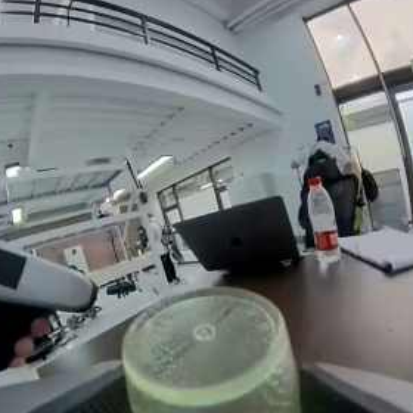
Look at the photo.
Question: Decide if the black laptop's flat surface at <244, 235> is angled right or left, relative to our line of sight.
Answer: left

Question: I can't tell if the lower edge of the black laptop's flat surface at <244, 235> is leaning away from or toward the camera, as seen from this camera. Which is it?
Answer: away

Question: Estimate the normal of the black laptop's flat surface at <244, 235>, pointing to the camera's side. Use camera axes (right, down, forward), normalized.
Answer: [-0.25, 0.59, -0.77]

